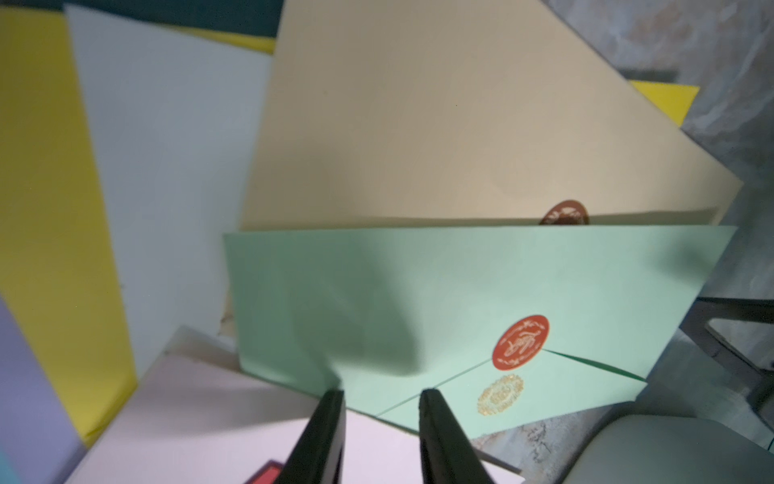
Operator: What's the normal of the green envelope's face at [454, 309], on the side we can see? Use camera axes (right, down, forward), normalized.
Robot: (0.28, 0.37, -0.88)
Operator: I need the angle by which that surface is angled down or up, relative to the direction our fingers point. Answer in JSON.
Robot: {"direction": "up", "degrees": 3}
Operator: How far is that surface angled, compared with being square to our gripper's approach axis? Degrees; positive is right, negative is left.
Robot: 16
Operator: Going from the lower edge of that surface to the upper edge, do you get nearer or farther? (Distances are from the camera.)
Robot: nearer
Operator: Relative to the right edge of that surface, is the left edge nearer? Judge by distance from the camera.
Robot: yes
